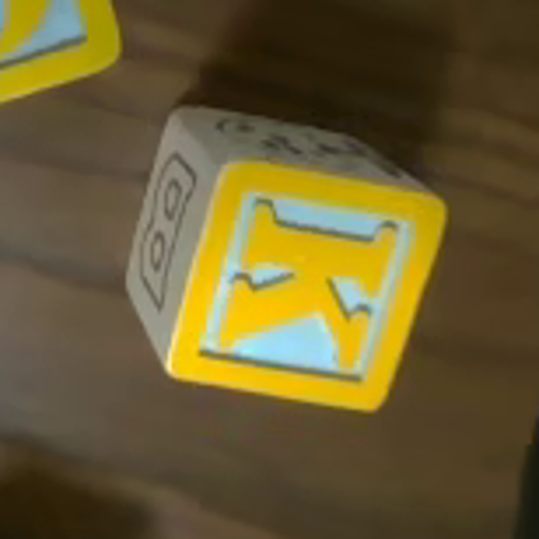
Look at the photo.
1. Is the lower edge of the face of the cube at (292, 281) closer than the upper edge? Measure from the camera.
Nope.
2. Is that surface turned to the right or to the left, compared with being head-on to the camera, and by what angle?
19° right.
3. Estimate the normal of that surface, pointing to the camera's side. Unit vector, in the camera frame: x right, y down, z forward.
(0.28, 0.34, -0.89)
